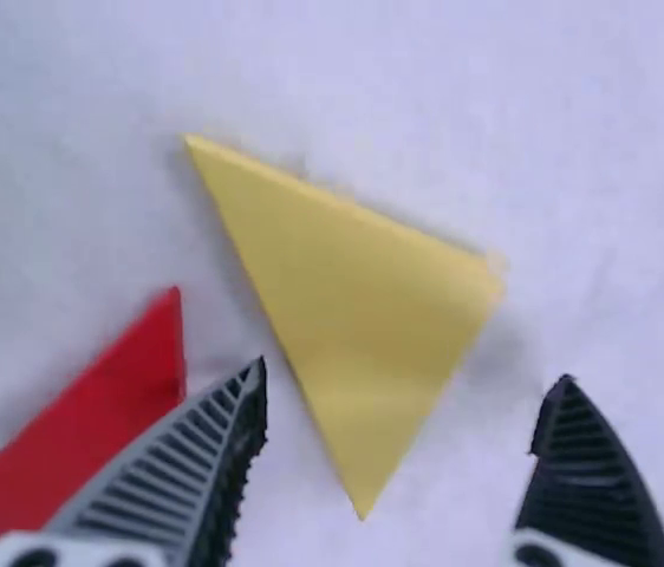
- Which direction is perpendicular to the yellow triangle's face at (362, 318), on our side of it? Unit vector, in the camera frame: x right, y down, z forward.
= [0.06, 0.36, -0.93]
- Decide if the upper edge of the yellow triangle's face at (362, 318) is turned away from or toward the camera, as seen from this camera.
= Toward.
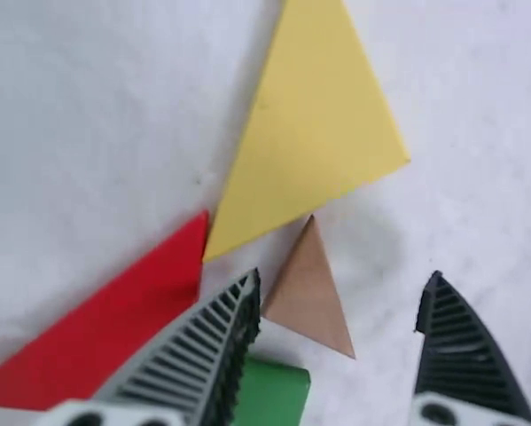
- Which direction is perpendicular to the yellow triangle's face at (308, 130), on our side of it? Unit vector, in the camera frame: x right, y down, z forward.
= [0.00, 0.13, -0.99]
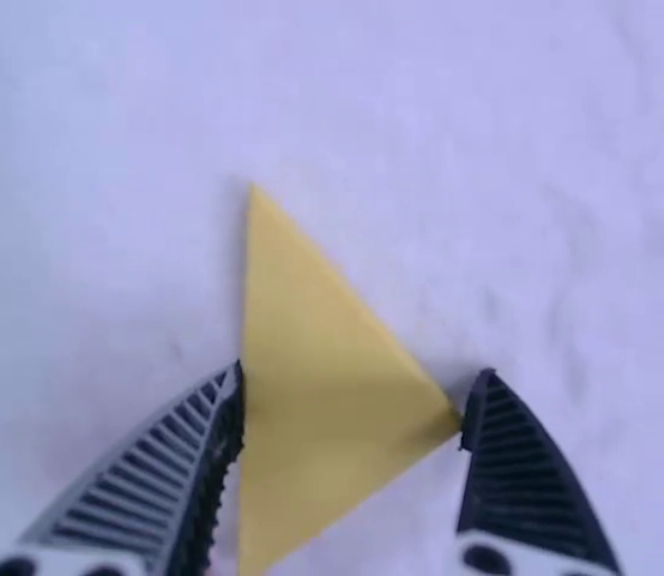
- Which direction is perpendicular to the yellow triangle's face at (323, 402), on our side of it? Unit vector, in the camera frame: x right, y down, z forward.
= [-0.06, 0.27, -0.96]
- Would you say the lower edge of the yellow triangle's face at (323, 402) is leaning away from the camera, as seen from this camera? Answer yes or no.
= Yes.
